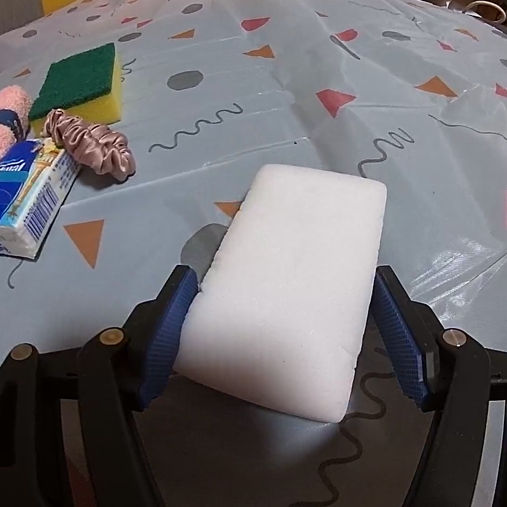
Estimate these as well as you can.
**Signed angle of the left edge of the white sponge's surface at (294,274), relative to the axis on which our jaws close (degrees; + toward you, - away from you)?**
-3

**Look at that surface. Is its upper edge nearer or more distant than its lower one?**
more distant

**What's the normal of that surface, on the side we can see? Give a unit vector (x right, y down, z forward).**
x=-0.11, y=-0.54, z=-0.83

